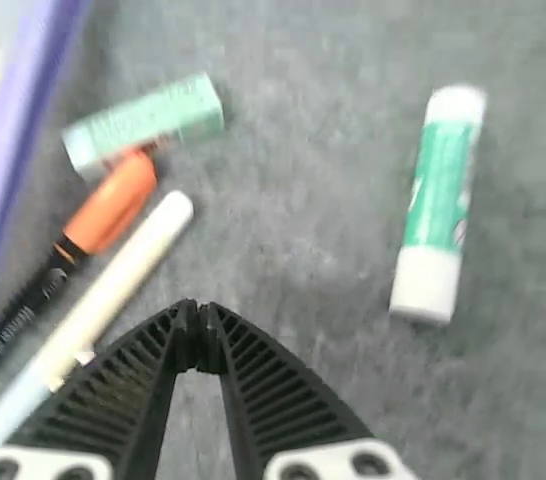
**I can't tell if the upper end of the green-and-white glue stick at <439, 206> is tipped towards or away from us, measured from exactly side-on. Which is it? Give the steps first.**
Ends: upper <457, 84>; lower <422, 321>
Axis, lower to upper (right, down, forward): [0.21, -0.96, 0.21]
Result: Away from us

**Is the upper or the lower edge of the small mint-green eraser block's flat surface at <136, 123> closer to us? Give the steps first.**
Normal (right, down, forward): [0.05, -0.21, -0.98]
Result: The lower edge

